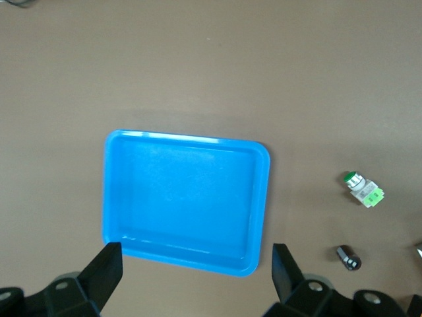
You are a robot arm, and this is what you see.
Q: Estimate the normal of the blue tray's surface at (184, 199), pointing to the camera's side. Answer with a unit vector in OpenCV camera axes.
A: [-0.20, 0.09, -0.98]
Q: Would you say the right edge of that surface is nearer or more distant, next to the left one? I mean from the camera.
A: nearer
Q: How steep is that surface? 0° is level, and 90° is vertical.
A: 0°
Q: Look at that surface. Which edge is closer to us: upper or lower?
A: upper
